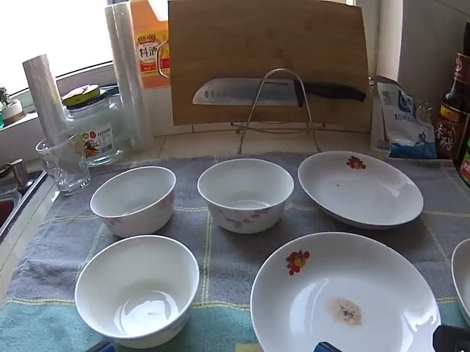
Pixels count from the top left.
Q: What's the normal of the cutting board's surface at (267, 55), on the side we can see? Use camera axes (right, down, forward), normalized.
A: (0.00, 0.16, -0.99)
